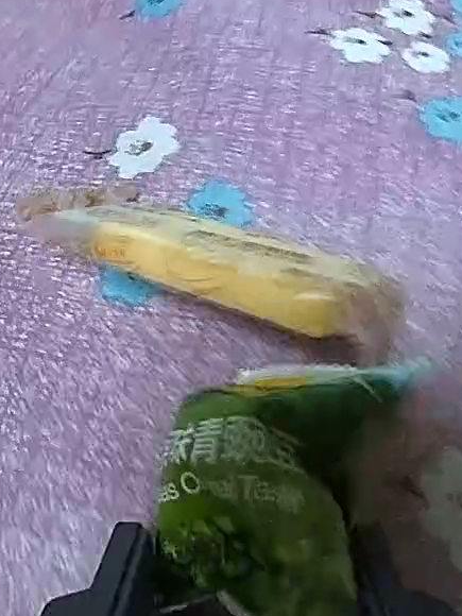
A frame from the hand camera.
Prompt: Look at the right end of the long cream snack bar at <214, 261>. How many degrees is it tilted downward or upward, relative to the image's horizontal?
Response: Down by 17 deg

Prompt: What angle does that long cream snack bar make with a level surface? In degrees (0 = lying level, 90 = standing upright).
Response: 3 deg

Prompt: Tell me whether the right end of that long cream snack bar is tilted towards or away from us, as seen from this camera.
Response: Towards

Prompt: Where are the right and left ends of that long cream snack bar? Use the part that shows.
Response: <397, 321> and <30, 207>

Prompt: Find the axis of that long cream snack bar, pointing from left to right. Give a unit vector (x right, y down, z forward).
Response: [0.87, 0.30, -0.38]

